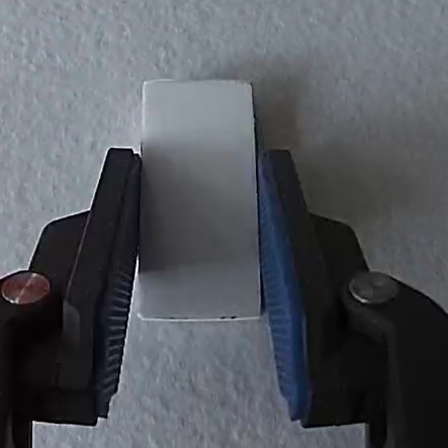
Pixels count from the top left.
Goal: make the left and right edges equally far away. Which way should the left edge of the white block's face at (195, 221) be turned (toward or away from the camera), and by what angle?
Turn it away from the camera by 1°.
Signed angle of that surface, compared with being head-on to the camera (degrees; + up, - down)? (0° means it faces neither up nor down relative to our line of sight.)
2
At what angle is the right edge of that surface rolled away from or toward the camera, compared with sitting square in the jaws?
0°.
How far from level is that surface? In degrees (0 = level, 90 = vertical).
11°.
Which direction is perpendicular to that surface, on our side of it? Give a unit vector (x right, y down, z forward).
x=0.06, y=-0.03, z=-1.00
